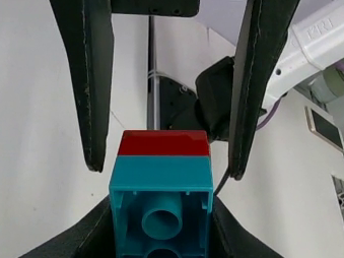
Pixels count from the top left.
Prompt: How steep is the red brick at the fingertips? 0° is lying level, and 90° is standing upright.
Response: 39 degrees

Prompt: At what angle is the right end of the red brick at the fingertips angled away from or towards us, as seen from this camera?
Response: 0 degrees

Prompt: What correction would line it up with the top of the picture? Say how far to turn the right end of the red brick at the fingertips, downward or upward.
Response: 0 degrees

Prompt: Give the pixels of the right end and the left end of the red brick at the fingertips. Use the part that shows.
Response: column 209, row 143 and column 118, row 142

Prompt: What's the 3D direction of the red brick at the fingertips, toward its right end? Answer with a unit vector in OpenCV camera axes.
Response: x=1.00, y=0.00, z=0.02

